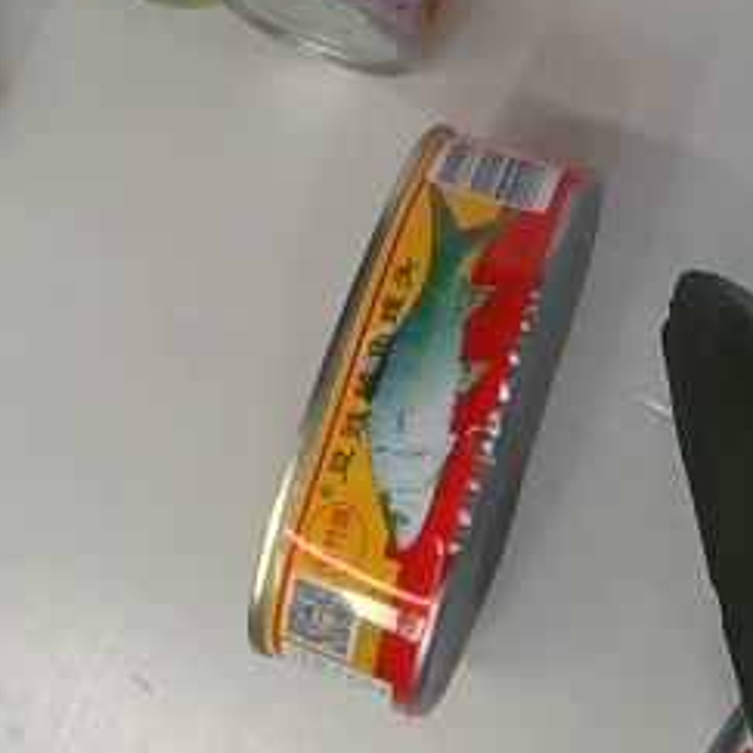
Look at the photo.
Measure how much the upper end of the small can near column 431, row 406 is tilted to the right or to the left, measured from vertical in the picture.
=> 19 degrees right.
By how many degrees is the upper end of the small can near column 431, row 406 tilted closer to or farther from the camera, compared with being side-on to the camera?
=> 0 degrees.
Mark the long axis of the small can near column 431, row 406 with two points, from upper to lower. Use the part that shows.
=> column 520, row 146 and column 335, row 684
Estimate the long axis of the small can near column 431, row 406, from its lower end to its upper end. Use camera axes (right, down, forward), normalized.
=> (0.34, -0.94, 0.01)
